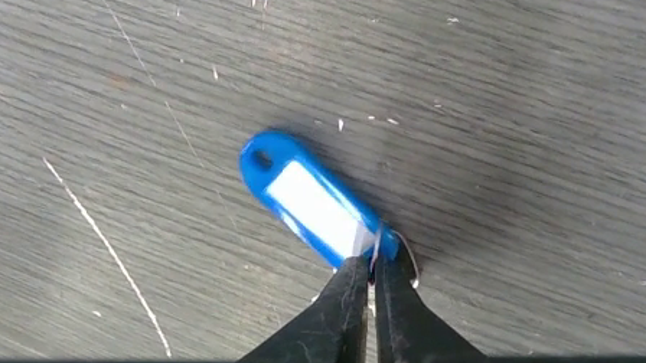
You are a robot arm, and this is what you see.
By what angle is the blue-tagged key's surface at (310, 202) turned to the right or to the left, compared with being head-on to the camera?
left by 26 degrees
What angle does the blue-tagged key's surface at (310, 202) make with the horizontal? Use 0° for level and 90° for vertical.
2 degrees
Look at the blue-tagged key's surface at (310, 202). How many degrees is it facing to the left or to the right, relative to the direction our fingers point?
left by 18 degrees
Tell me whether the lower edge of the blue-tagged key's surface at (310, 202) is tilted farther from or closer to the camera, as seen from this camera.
farther
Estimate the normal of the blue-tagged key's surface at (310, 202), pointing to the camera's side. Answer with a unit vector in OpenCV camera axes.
(-0.37, 0.40, -0.84)
